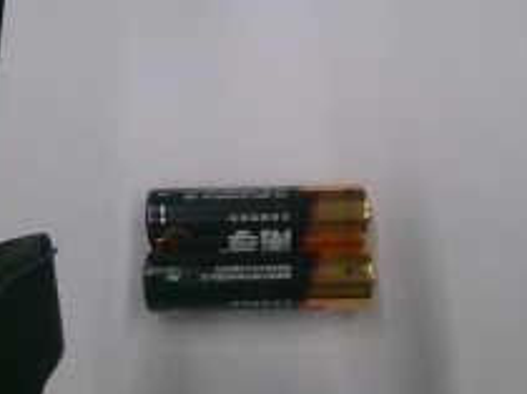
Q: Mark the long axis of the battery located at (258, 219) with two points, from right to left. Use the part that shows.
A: (370, 217) and (146, 222)
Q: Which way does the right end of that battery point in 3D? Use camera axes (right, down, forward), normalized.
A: (1.00, -0.02, -0.01)
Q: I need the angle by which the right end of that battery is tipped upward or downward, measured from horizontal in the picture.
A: 1 degree up
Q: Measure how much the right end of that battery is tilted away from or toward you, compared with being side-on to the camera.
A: 1 degree toward
